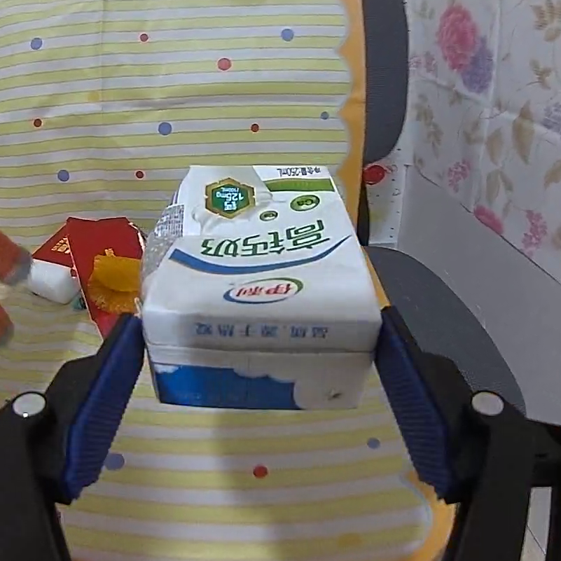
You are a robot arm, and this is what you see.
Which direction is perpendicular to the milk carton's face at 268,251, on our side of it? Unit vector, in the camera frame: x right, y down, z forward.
(-0.01, -0.79, -0.61)
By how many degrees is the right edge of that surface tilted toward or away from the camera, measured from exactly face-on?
3° toward.
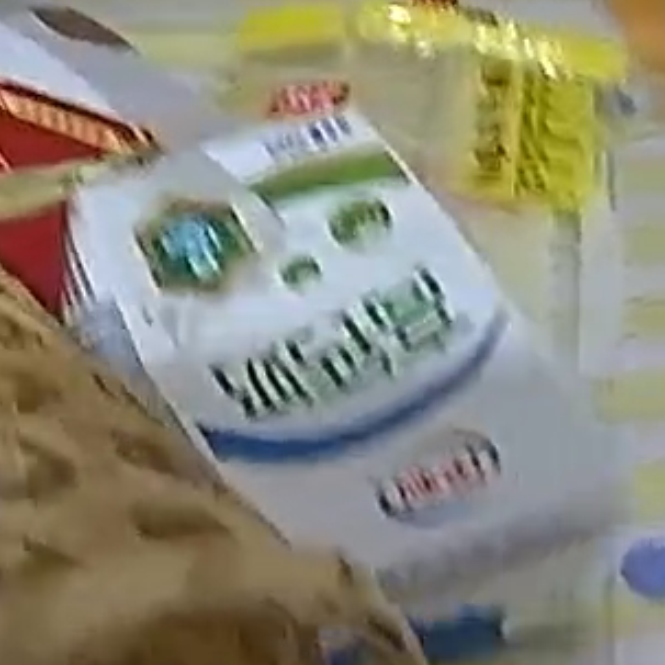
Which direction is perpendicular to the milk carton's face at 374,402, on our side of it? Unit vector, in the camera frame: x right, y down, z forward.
(-0.07, -0.74, -0.67)
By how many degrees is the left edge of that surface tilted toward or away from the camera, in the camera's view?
4° away.
